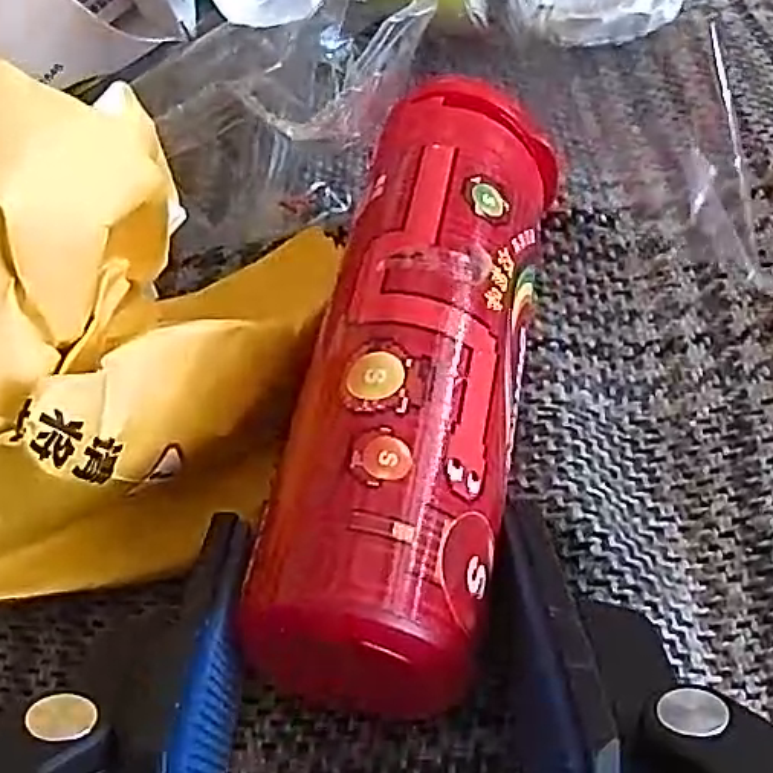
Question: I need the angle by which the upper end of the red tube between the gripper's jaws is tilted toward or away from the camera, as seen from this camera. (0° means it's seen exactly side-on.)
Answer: Away from the camera by 34°.

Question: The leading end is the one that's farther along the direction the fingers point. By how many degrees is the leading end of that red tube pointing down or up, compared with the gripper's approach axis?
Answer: Up by 40°.

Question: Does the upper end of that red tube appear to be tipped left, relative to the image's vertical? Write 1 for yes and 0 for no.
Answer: 0

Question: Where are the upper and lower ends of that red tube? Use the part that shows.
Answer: (480, 79) and (344, 713)

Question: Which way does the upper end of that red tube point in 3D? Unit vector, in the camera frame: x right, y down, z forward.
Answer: (0.20, -0.84, 0.50)

